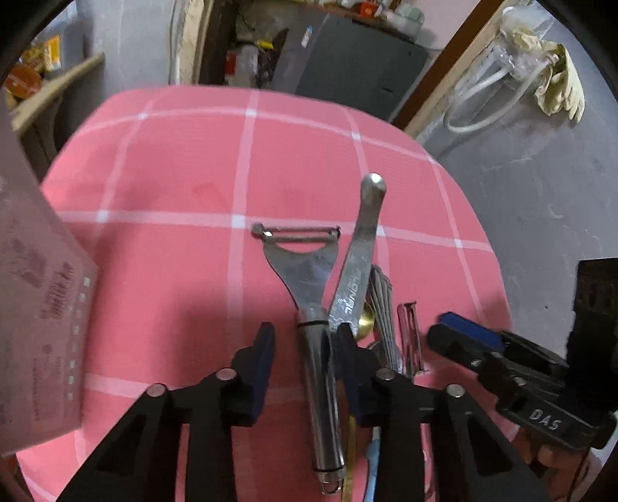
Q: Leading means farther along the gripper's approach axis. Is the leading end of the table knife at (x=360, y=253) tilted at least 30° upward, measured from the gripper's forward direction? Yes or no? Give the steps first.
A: Ends: upper (x=377, y=174); lower (x=338, y=332)
Axis, lower to upper (right, down, forward): x=0.31, y=-0.83, z=0.46
Fingers: x=-0.03, y=-0.19, z=0.98
Result: Yes.
